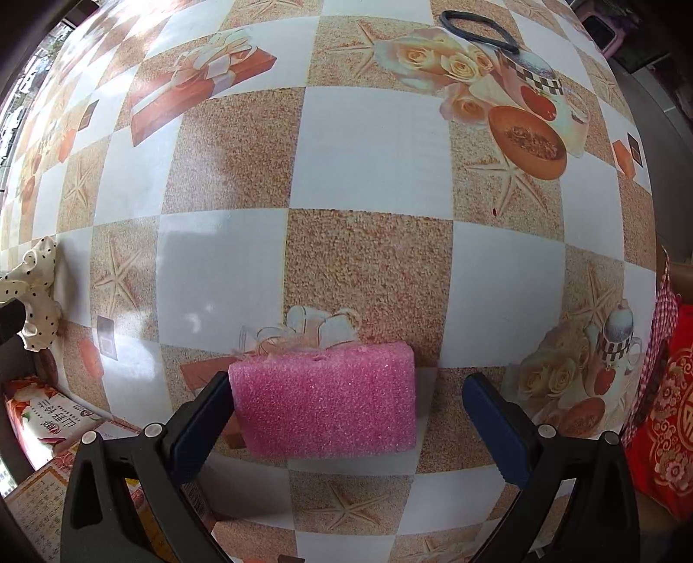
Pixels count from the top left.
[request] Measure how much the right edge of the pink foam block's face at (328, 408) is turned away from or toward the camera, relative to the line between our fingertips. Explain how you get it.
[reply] Normal (right, down, forward): x=-0.04, y=-0.04, z=-1.00
Line between the fingertips: x=1.00, y=0.00, z=-0.01
Result: toward the camera by 2°
